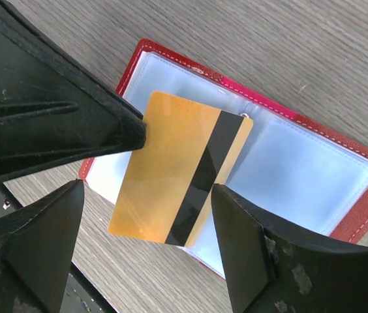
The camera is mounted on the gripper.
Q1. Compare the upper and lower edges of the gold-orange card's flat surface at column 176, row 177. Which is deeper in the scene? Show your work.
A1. Normal (right, down, forward): x=0.12, y=0.33, z=-0.94
Result: Lower.

